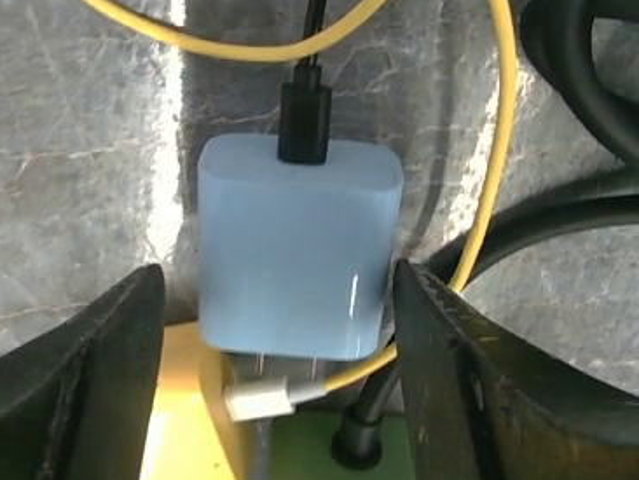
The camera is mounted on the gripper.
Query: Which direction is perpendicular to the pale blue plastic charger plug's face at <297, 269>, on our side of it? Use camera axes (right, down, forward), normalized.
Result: x=0.00, y=0.46, z=-0.89
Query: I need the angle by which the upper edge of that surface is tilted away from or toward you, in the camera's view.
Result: toward by 30 degrees
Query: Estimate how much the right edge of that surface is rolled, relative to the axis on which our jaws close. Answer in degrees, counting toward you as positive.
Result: 2
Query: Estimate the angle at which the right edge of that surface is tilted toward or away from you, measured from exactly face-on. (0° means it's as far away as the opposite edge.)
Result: toward by 2 degrees
